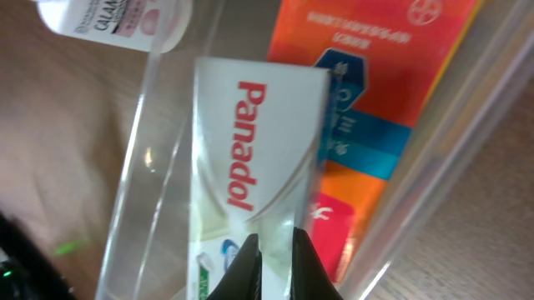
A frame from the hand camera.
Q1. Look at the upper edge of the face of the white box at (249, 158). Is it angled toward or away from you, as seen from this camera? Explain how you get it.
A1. Normal (right, down, forward): [-0.38, 0.22, -0.90]
Result: toward me

